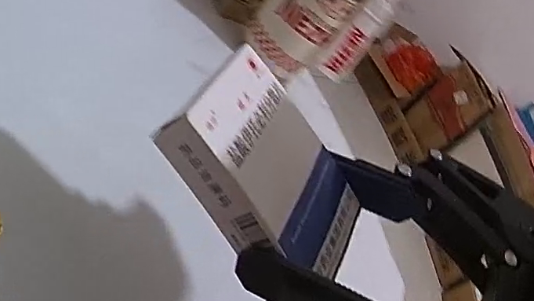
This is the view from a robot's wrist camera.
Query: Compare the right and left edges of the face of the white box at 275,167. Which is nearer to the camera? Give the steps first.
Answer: Normal (right, down, forward): x=0.72, y=-0.38, z=-0.58
Result: left
